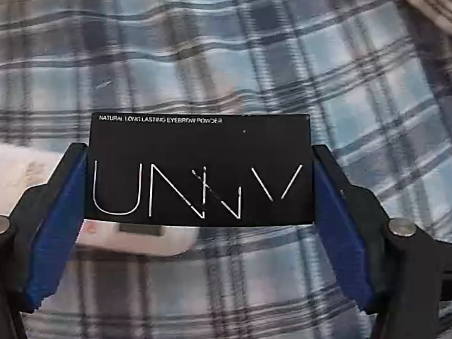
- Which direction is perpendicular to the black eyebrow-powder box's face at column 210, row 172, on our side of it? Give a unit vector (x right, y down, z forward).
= (0.05, -0.10, -0.99)
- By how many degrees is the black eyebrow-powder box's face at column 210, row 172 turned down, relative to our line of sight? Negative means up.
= -5
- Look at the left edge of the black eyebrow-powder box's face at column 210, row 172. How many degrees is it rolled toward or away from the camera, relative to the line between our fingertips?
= away by 2°
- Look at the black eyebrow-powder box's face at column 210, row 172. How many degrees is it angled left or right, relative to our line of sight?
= 0°
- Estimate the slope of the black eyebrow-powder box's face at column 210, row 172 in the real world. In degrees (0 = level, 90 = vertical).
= 9°
